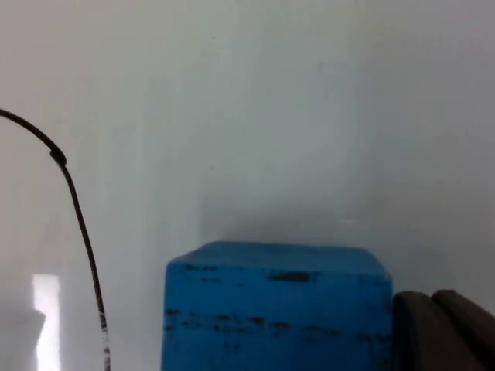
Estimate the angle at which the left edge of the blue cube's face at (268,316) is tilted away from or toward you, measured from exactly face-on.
Away from me by 9 degrees
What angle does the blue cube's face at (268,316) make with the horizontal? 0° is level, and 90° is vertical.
4 degrees
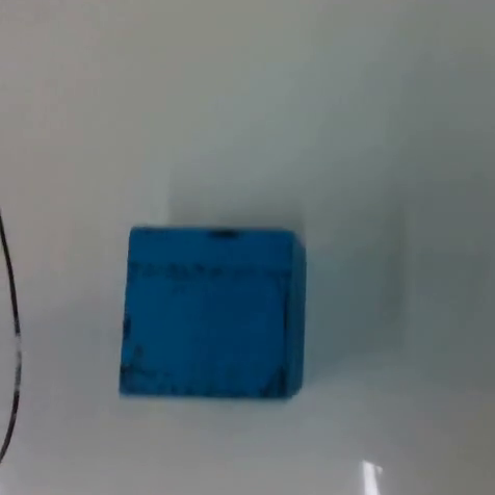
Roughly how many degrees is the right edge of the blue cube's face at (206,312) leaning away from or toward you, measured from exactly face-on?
Toward me by 15 degrees
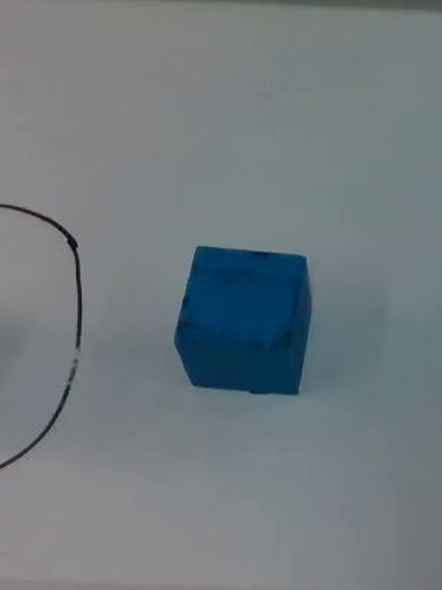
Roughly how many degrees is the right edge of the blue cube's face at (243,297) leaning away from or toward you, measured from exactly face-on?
Toward me by 10 degrees
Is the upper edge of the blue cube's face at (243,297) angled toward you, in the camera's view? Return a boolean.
False
